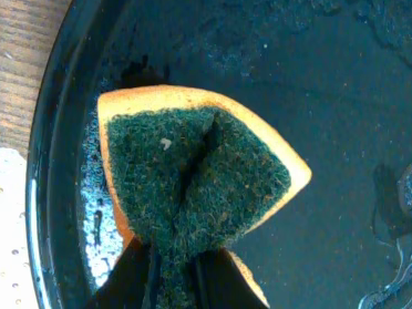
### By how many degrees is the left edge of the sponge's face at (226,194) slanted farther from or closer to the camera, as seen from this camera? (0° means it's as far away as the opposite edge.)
closer to the camera by 7°

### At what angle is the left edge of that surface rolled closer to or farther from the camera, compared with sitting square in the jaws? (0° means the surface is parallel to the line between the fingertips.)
farther from the camera by 1°

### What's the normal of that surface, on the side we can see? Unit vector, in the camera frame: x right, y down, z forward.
(0.07, -0.24, -0.97)

